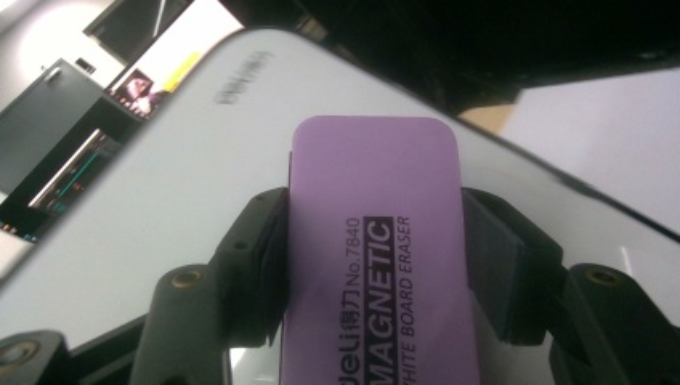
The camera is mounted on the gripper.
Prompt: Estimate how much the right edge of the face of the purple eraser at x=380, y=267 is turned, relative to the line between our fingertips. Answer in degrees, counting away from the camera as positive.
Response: 0

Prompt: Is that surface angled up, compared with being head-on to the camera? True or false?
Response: True

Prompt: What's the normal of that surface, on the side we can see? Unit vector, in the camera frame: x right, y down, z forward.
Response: x=-0.01, y=-0.34, z=-0.94

